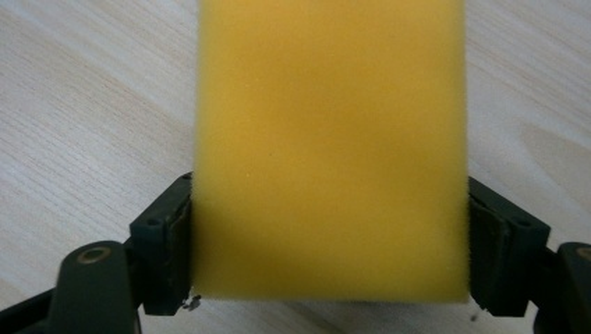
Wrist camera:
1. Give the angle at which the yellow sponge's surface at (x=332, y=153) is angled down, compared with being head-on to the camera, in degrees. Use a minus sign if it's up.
-5
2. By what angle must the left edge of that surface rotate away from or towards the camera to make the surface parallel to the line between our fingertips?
Turn it 1° towards the camera.
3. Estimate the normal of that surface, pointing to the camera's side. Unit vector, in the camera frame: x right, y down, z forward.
[0.00, -0.04, -1.00]
